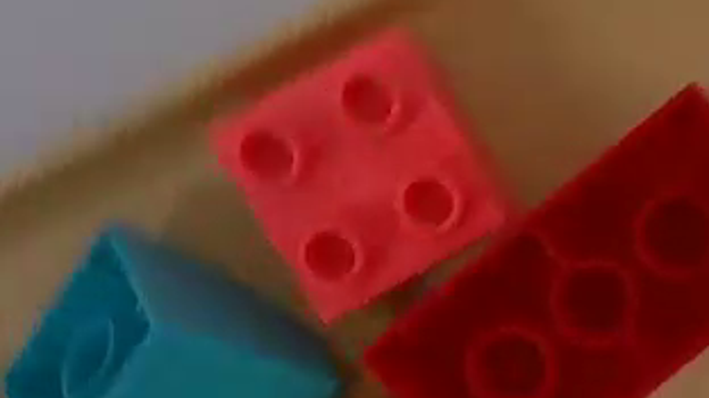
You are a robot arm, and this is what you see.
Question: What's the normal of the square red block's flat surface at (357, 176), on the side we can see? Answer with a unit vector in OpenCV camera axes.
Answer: (-0.31, 0.01, -0.95)

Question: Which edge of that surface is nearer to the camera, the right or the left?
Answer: The right edge.

